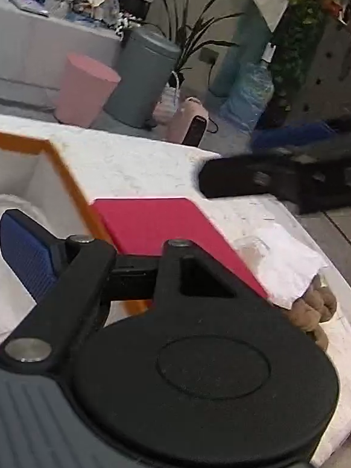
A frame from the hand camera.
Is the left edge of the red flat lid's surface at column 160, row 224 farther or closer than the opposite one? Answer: closer
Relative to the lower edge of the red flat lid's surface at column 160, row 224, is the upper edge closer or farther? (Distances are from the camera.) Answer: farther
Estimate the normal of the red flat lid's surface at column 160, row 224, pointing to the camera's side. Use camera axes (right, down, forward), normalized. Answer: x=0.53, y=-0.72, z=-0.45
